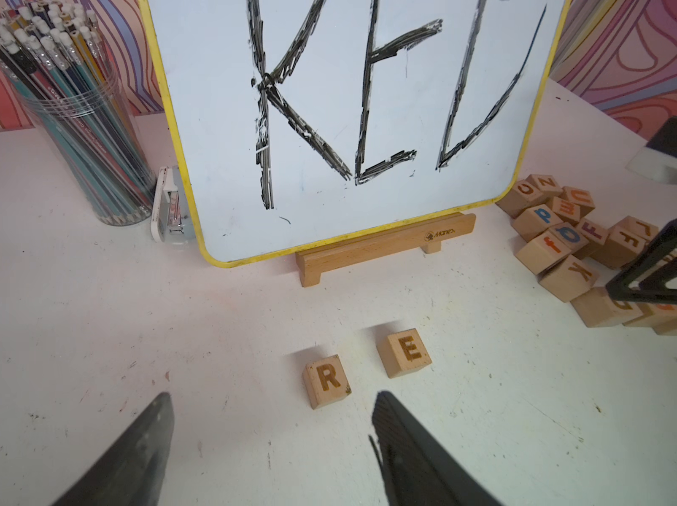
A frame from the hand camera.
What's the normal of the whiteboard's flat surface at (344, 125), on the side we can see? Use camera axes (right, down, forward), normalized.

[0.46, 0.46, -0.76]

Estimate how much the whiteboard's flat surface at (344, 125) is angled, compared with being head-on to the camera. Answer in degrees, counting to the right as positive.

29

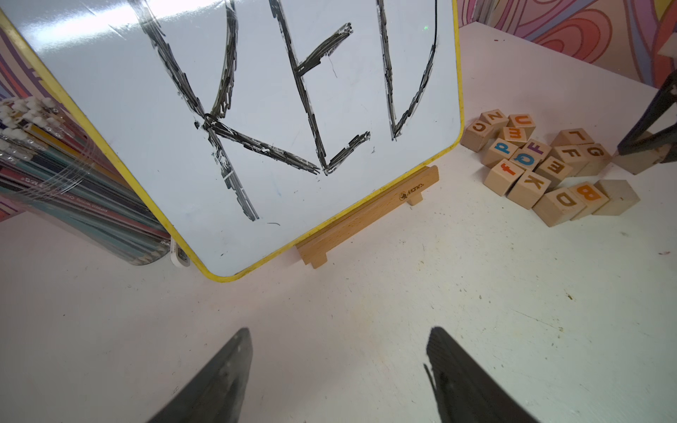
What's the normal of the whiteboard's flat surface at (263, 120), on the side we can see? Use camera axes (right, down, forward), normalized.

[0.42, 0.35, -0.84]

